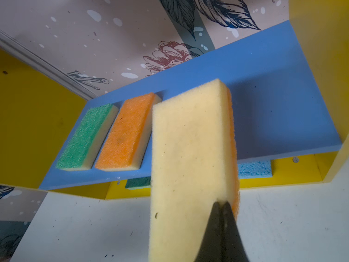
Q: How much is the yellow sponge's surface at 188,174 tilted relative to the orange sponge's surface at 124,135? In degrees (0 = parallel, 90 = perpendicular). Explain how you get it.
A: Normal (right, down, forward): x=-0.67, y=-0.19, z=-0.72
Other normal: x=-0.59, y=-0.46, z=-0.67
Result: 16 degrees
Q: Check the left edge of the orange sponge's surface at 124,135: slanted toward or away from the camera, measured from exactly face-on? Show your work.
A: Normal (right, down, forward): x=-0.59, y=-0.46, z=-0.67
Result: away
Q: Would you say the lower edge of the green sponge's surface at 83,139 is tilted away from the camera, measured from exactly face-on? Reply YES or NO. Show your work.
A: Normal (right, down, forward): x=-0.59, y=-0.46, z=-0.66
Result: NO
